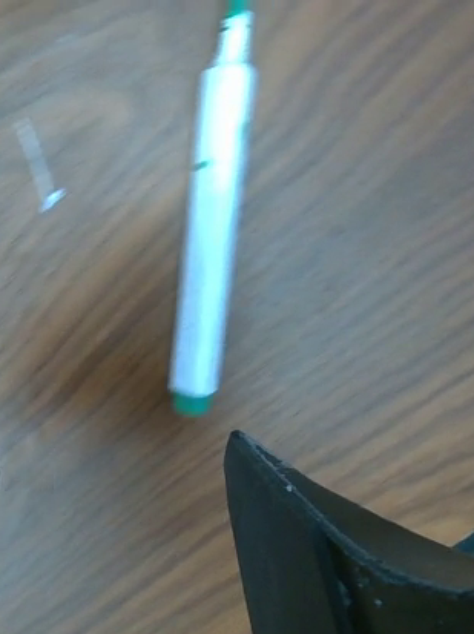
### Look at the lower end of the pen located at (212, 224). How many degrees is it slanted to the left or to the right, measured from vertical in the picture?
6 deg left.

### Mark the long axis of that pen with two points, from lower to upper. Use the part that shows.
(192, 415) and (236, 0)

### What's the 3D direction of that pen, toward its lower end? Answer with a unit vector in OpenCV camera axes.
(-0.11, 0.99, 0.10)

